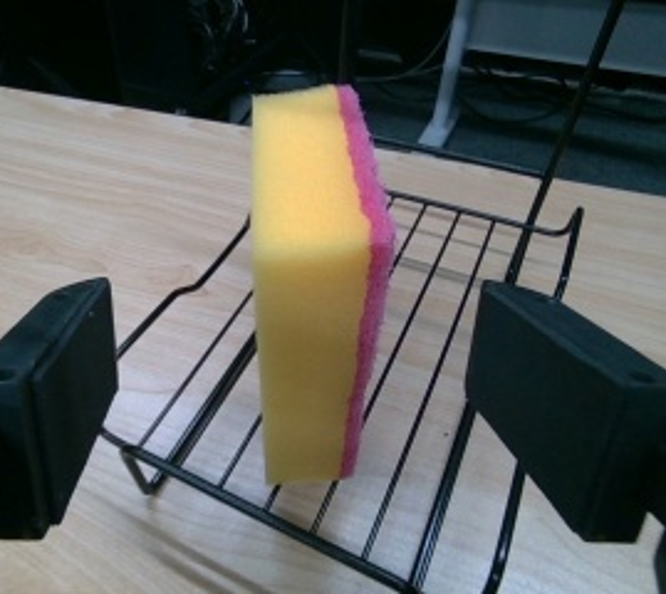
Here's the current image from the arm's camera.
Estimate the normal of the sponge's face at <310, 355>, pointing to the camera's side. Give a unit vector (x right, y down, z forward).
[0.11, 0.71, -0.69]
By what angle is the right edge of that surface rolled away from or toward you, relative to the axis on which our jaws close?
0°
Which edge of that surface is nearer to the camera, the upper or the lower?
upper
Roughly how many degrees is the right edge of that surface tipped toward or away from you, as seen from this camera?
away by 7°
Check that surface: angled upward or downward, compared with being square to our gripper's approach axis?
down
